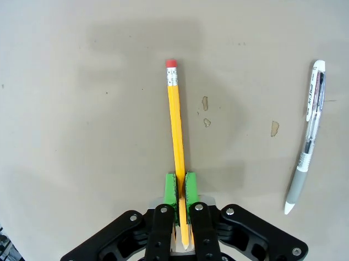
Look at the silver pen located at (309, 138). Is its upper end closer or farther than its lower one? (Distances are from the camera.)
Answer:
Closer
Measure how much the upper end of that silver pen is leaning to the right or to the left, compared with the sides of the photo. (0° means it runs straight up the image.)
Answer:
Right by 12°
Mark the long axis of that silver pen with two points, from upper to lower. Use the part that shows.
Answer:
(319, 60) and (286, 214)
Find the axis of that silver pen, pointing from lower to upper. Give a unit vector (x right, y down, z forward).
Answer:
x=0.02, y=-0.96, z=-0.29
